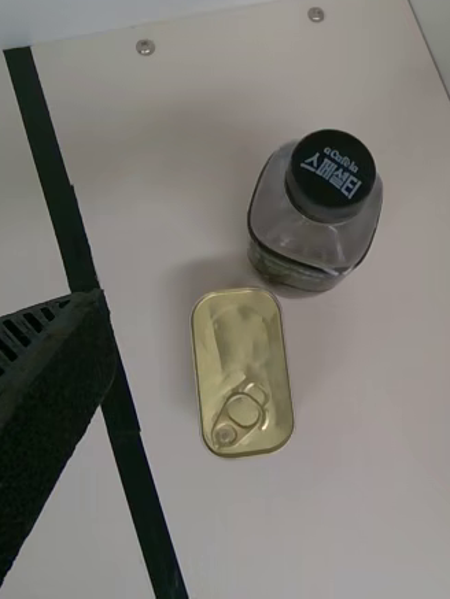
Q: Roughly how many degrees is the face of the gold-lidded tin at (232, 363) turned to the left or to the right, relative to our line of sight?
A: left by 1 degree
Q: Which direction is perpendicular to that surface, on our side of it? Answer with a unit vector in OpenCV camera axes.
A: [-0.04, -0.13, -0.99]
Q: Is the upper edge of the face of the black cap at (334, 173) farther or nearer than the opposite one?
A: farther
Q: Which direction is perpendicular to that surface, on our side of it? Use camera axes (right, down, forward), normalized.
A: [-0.03, -0.16, -0.99]
